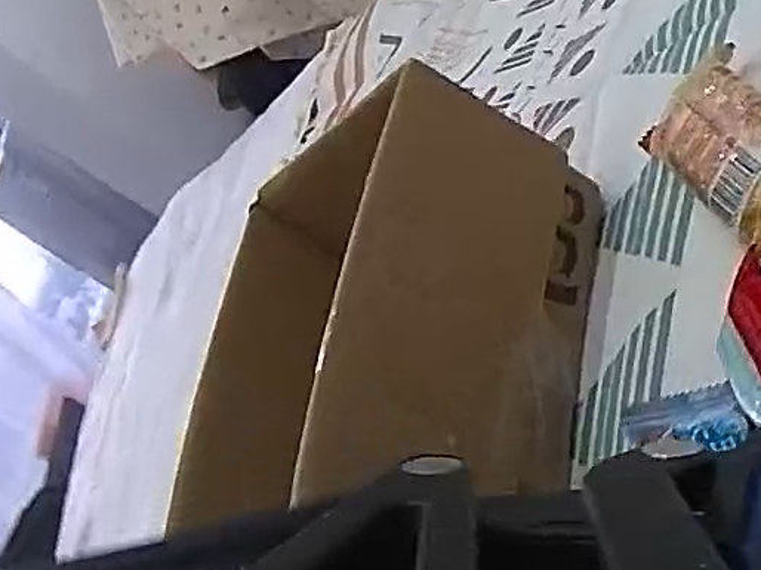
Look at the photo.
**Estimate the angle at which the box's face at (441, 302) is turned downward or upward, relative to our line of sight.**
19° upward

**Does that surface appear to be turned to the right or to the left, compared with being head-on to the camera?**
to the right

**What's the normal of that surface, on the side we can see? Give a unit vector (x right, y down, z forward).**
(0.43, -0.30, -0.85)

